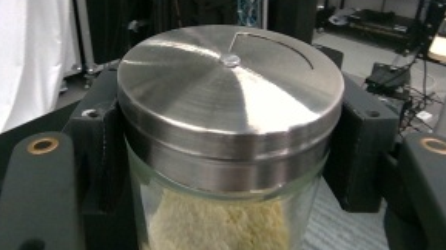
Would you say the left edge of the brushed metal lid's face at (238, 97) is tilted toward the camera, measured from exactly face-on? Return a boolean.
true
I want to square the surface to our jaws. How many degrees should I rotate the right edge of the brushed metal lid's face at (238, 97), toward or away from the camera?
0 degrees
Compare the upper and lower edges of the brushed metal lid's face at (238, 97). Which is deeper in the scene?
the upper edge
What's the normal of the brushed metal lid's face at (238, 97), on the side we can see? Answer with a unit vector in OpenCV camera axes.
(0.08, -0.76, -0.65)
